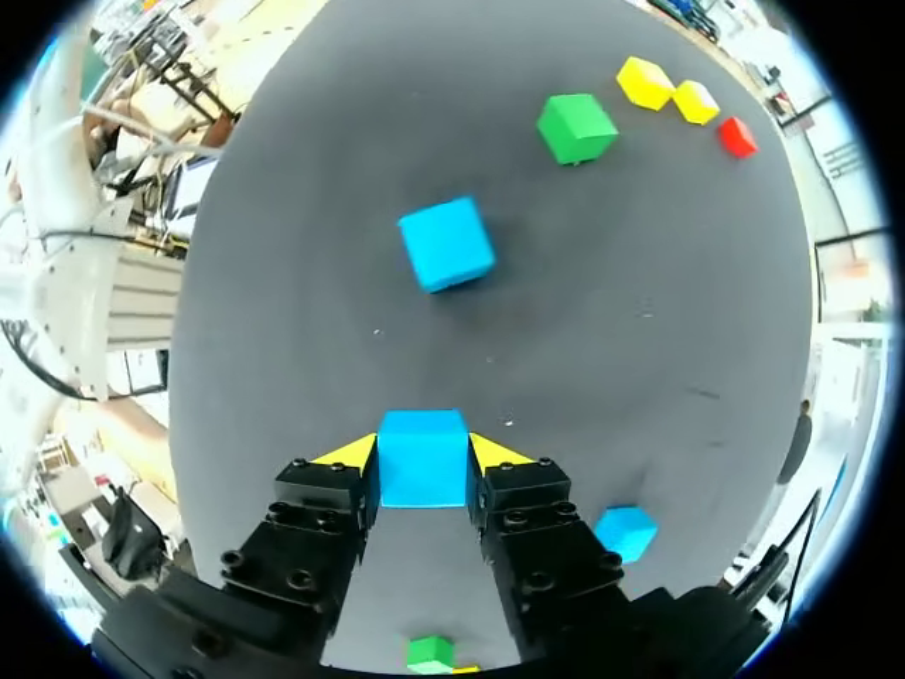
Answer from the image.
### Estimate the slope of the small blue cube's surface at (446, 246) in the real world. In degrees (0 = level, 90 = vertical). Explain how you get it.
Normal (right, down, forward): [0.02, 0.07, -1.00]
Up: [0.02, 0.05, -1.00]
Result: 1 degree

